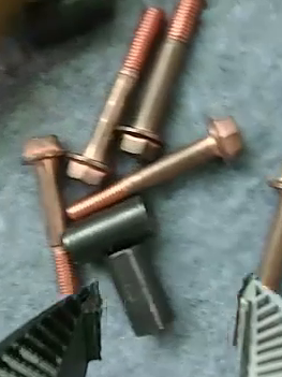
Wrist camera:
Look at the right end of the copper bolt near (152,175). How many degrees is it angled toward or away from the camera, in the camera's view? 10 deg toward
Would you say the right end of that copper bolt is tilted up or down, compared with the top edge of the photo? up
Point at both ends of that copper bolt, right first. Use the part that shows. (240,133) and (67,215)
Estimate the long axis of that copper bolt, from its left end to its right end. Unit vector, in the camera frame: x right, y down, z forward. (0.89, -0.42, -0.19)
